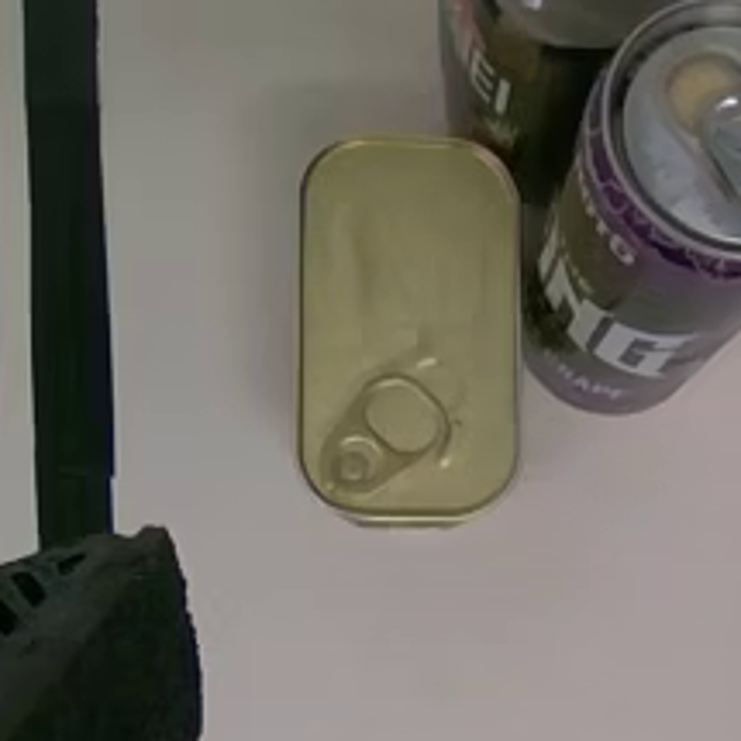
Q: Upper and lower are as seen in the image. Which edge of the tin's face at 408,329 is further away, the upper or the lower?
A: upper
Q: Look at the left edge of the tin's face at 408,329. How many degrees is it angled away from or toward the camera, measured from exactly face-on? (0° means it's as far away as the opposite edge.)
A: 0°
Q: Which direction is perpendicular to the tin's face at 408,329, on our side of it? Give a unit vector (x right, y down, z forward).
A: [-0.03, -0.18, -0.98]
